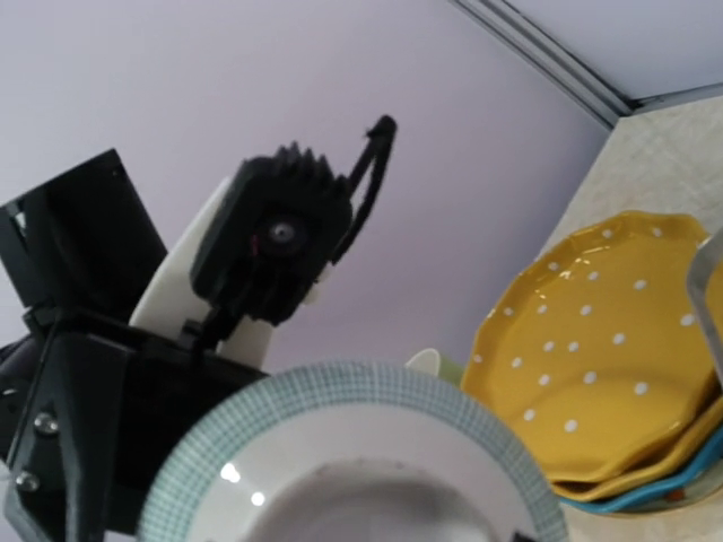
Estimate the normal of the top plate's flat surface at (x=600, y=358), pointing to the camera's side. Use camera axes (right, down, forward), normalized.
[-0.73, -0.59, -0.34]
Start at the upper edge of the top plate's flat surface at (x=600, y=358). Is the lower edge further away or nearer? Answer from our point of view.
Nearer.
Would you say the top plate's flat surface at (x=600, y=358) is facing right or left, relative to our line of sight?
Left.
